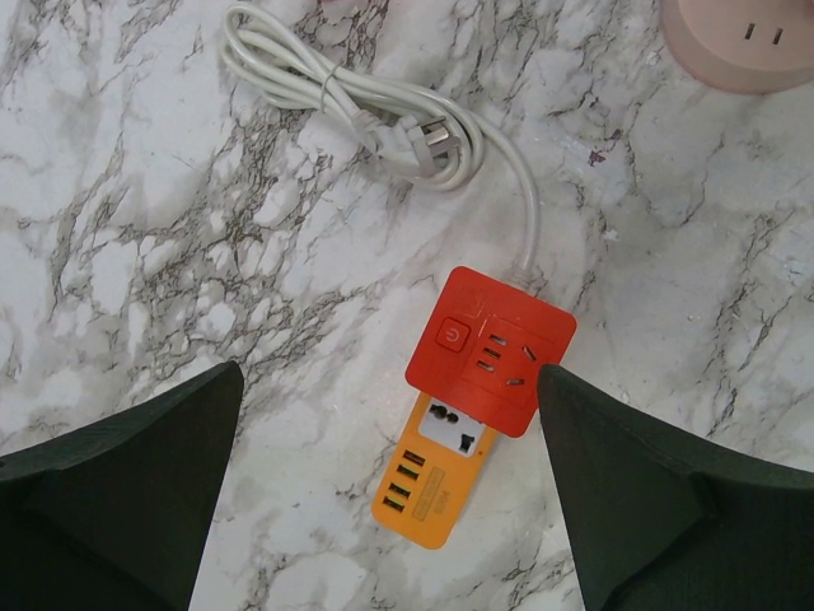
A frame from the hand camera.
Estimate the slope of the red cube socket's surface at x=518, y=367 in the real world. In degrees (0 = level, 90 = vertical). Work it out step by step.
Normal (right, down, forward): (-0.25, -0.02, -0.97)
Up: (-0.25, 0.02, -0.97)
Result: 2°

